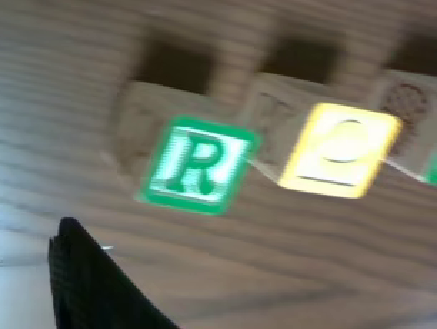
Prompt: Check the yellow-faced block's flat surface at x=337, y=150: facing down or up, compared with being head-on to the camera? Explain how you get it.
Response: Normal (right, down, forward): (0.46, 0.45, -0.77)
Result: down

